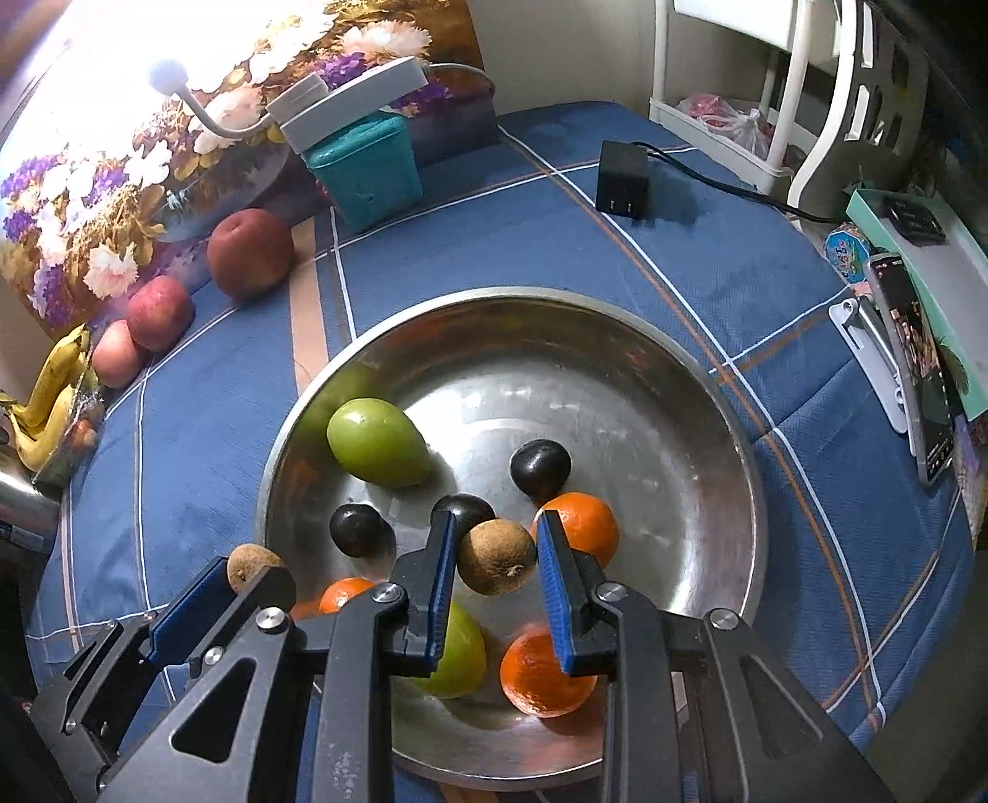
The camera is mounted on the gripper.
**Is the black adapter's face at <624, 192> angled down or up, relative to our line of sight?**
down

